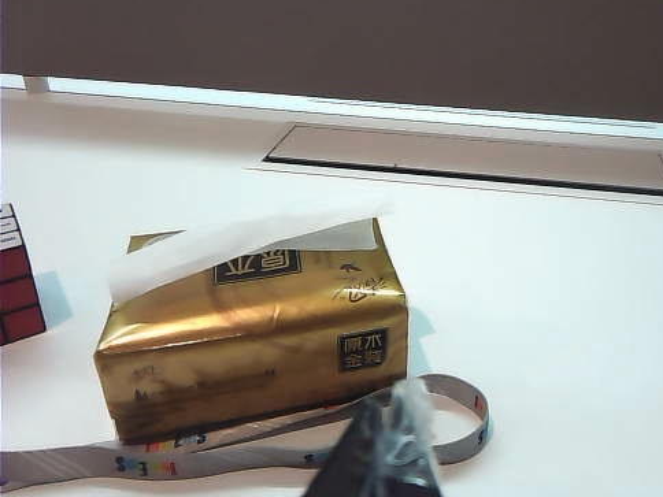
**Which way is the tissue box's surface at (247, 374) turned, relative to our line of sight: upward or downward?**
down

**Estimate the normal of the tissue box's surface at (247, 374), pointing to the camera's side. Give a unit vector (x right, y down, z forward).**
x=0.14, y=0.50, z=-0.85

